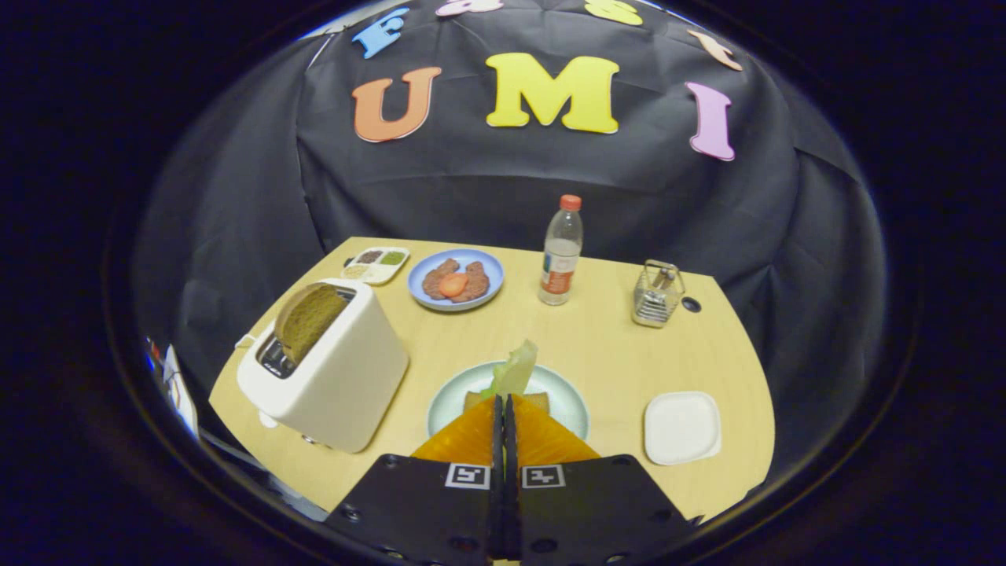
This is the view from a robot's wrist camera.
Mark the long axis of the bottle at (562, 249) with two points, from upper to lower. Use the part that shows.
(571, 194) and (552, 305)
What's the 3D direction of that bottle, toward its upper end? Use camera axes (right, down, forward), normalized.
[0.03, -0.84, -0.54]
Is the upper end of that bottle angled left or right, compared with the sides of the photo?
Right.
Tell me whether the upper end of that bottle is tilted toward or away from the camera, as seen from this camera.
Toward.
